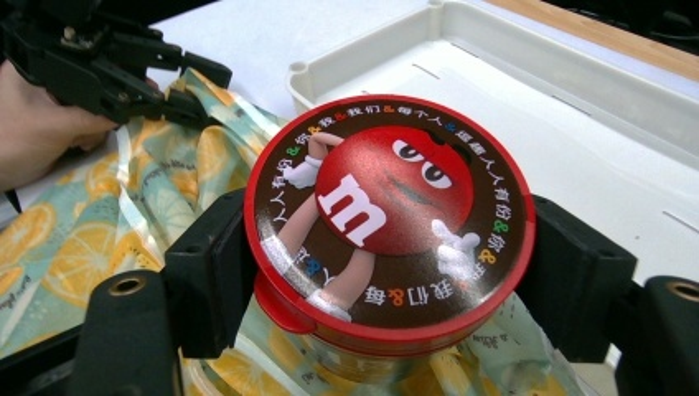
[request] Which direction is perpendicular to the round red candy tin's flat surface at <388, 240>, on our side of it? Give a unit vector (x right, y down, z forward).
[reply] (0.00, -0.52, -0.86)
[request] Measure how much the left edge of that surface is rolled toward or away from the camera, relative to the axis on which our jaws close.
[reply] 1 degree away
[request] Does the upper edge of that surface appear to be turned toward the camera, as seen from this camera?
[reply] no
